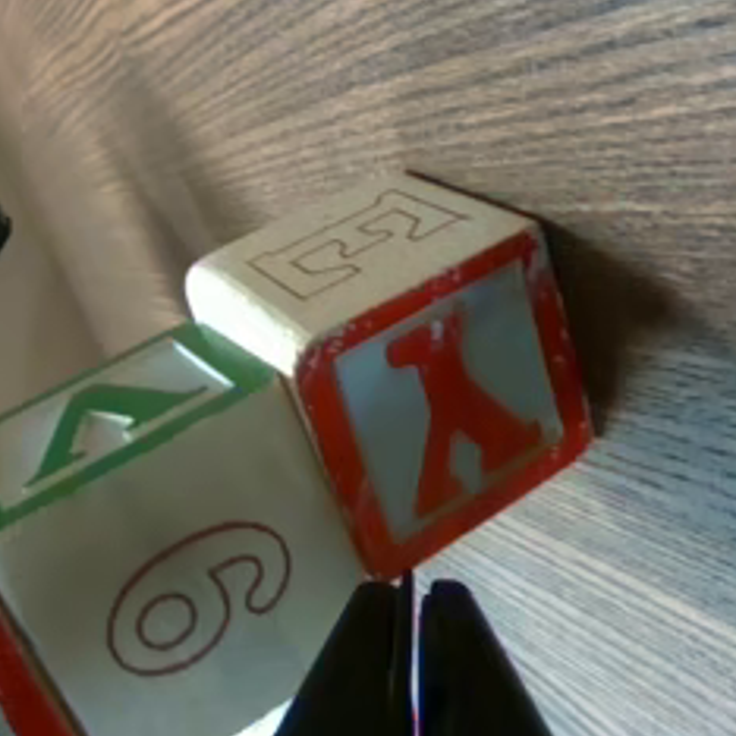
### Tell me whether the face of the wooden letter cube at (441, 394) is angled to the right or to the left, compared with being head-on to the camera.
To the right

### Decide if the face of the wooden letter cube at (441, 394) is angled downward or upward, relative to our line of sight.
Downward

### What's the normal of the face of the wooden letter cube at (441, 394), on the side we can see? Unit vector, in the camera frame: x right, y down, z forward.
x=0.45, y=0.32, z=-0.83

